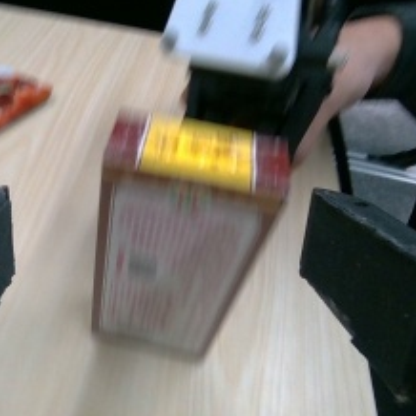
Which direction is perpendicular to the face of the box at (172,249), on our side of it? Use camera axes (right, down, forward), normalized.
x=-0.08, y=0.73, z=-0.68
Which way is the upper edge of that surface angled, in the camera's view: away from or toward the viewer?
Toward
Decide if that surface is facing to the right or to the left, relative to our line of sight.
Left
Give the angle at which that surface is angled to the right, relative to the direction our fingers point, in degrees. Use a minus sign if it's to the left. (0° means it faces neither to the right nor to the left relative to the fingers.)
-14
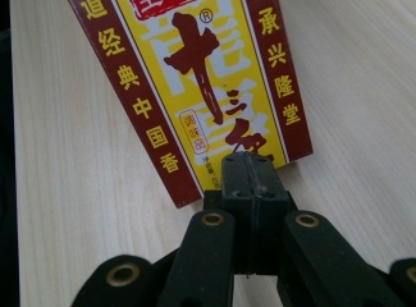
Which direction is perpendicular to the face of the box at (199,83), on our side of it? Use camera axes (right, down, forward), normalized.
x=0.13, y=0.38, z=-0.92
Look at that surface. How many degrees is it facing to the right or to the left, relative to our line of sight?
6 degrees right
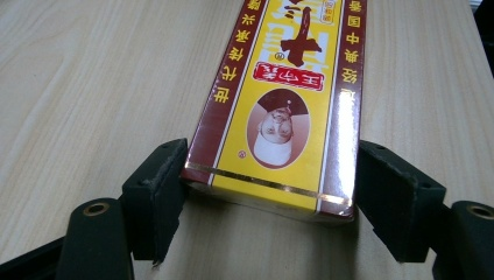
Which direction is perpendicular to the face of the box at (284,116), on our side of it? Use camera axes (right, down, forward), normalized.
x=-0.01, y=-0.40, z=-0.91
